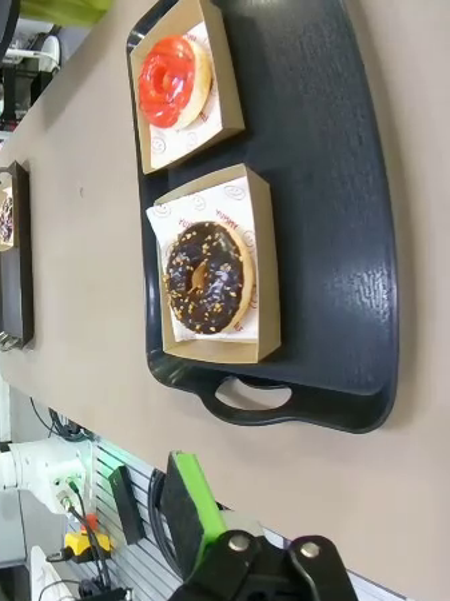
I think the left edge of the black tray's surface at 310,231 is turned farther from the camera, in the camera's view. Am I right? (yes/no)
Yes
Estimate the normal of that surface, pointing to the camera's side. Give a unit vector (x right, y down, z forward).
x=-0.75, y=0.02, z=-0.66
